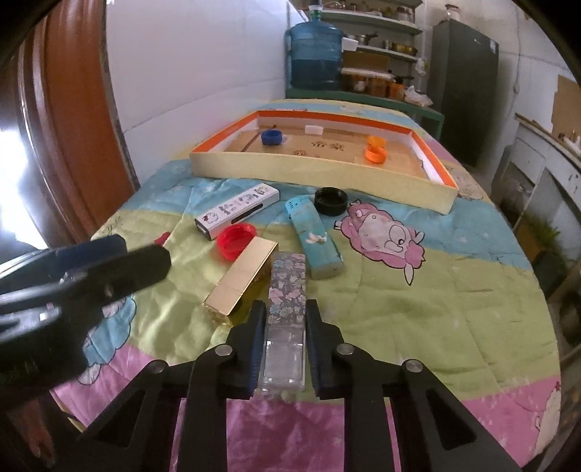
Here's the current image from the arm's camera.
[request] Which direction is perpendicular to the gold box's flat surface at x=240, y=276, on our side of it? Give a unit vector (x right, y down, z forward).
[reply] [-0.04, -0.74, -0.67]
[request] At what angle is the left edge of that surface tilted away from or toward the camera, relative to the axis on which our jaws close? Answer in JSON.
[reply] {"direction": "away", "degrees": 4}
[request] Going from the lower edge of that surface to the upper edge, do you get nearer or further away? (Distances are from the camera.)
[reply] further away
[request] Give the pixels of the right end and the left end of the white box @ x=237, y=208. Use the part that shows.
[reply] x=276, y=187 and x=198, y=230
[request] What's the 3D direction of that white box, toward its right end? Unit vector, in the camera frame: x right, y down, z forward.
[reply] [0.68, -0.50, 0.53]
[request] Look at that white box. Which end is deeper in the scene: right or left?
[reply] the right end
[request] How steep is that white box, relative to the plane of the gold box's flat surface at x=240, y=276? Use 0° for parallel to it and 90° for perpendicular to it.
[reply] 1°
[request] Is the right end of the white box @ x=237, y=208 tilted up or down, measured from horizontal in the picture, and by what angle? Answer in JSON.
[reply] {"direction": "up", "degrees": 29}
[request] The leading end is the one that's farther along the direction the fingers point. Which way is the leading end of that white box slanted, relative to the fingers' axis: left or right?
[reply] right
